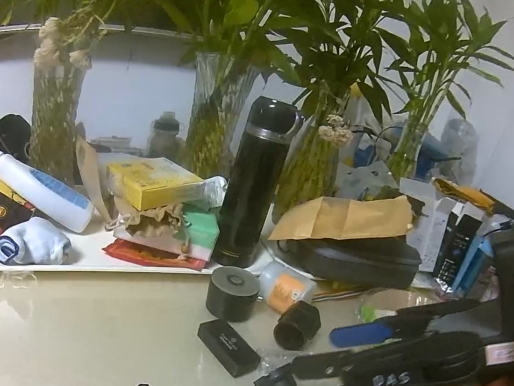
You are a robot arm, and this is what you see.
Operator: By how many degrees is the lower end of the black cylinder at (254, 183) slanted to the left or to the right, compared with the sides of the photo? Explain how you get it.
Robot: Ends: lower (230, 266); upper (278, 100)
Result: 16 deg left
